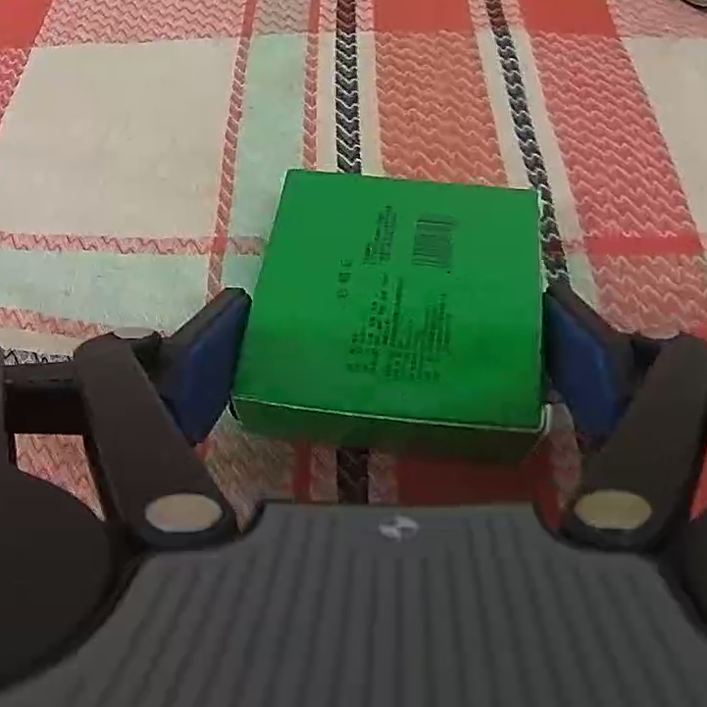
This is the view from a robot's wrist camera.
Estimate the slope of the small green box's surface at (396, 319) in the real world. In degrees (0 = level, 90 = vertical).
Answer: 2 deg
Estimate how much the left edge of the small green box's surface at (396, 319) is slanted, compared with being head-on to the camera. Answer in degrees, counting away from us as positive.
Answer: 1
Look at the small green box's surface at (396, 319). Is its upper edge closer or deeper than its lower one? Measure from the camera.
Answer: deeper
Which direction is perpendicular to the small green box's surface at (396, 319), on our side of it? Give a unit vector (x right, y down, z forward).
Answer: x=-0.07, y=-0.44, z=-0.90
